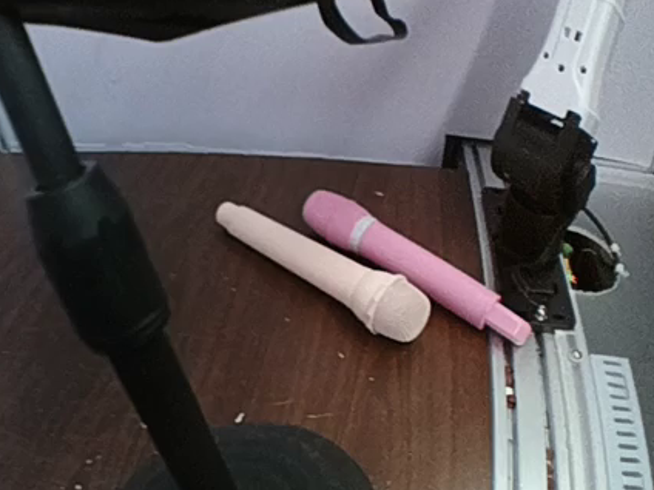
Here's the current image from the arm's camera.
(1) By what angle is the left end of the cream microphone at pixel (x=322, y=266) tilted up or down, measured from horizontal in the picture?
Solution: 28° up
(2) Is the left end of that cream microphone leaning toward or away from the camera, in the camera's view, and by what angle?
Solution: 37° away from the camera
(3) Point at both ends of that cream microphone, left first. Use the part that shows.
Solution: (x=217, y=210) and (x=425, y=324)
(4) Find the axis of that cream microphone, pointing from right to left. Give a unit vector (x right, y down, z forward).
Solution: (-0.73, -0.36, 0.58)
